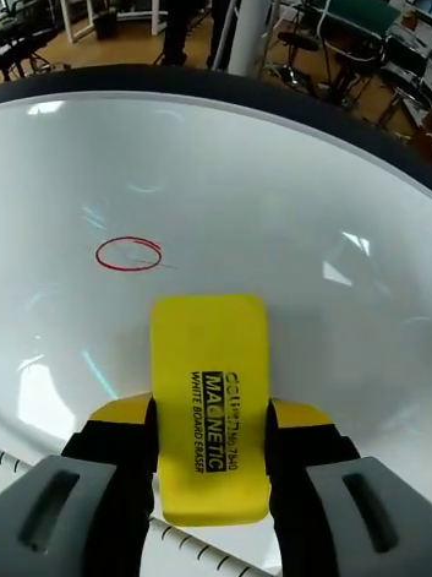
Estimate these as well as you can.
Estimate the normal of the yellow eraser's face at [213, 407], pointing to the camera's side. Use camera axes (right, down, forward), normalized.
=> (0.04, -0.22, -0.97)
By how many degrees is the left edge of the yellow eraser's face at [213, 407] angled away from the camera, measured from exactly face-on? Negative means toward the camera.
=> -2
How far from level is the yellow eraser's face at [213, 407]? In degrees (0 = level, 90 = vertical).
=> 6 degrees
